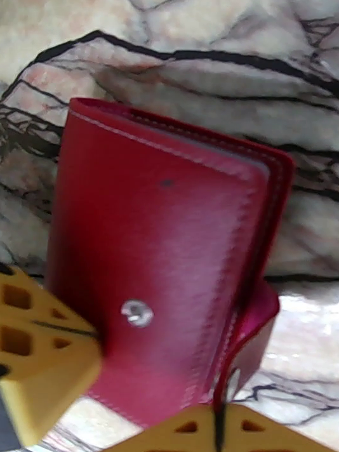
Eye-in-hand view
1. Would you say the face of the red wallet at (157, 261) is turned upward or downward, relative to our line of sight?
downward
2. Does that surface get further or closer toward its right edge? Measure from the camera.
closer
